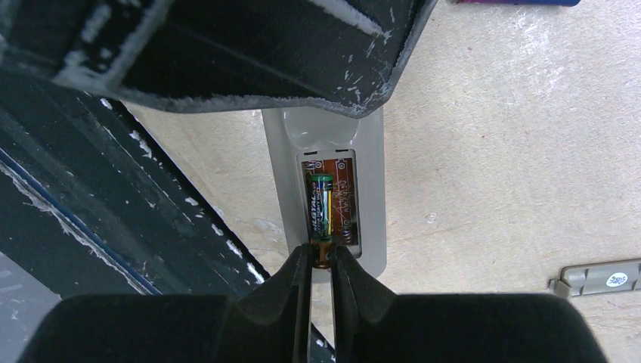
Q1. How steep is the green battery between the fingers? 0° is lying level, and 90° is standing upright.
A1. 9 deg.

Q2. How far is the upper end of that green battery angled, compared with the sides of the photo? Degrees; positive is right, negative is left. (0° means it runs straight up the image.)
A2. 0

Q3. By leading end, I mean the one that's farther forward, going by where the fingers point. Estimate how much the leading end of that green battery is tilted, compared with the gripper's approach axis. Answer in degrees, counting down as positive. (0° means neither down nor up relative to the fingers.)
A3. -63

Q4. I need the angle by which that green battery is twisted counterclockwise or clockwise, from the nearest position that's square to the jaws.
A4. Clockwise by 1 deg.

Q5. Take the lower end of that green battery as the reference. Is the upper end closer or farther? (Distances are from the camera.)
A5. Closer.

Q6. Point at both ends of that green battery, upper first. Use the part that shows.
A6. (321,174) and (321,241)

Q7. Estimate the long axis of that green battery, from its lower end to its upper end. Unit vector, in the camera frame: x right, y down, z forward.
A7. [0.01, -0.95, -0.31]

